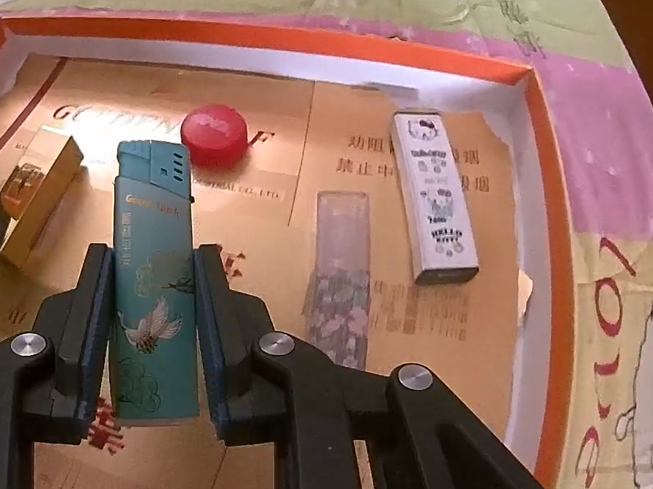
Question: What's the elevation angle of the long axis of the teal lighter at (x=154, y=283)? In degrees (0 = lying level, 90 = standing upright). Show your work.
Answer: Ends: lower (x=156, y=426); upper (x=152, y=139)
Axis, upper to lower (right, down, forward): x=0.17, y=0.94, z=-0.28
Up: x=0.11, y=-0.44, z=-0.89
Result: 8 deg

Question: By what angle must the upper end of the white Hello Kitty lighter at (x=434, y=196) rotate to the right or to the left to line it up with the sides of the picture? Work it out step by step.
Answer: Ends: upper (x=413, y=107); lower (x=447, y=285)
Result: Turn it right by 11 deg

